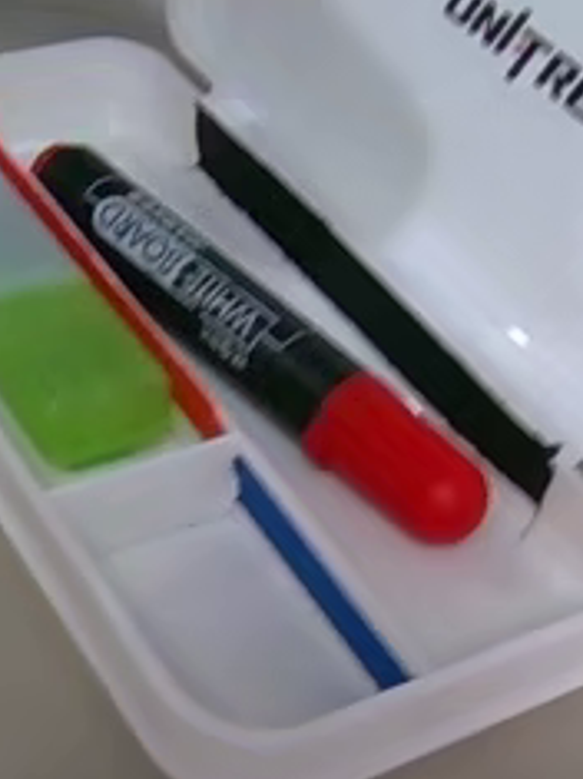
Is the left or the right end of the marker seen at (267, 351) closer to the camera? The right end.
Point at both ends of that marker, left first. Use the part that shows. (40, 157) and (475, 529)
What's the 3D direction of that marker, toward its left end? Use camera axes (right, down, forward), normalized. [-0.65, -0.54, 0.53]
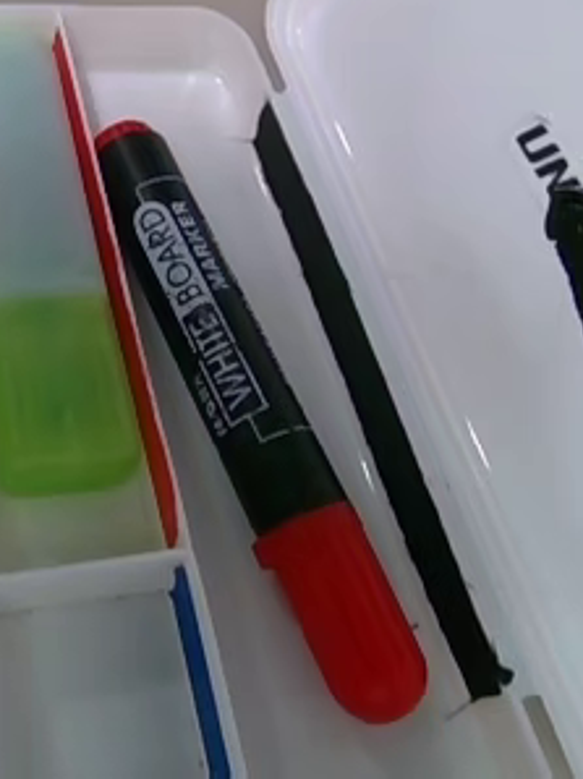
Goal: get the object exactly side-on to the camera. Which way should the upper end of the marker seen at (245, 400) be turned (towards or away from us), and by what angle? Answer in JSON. {"turn": "towards", "degrees": 20}
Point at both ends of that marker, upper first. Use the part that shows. (114, 125) and (397, 719)
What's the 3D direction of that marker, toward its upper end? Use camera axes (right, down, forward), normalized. [-0.42, -0.85, 0.31]
